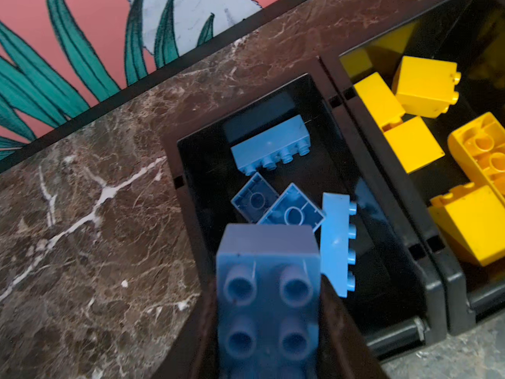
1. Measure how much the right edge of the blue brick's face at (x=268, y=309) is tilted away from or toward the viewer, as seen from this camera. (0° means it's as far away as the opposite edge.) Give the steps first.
Normal (right, down, forward): [-0.06, 0.15, -0.99]
Result: 0°.
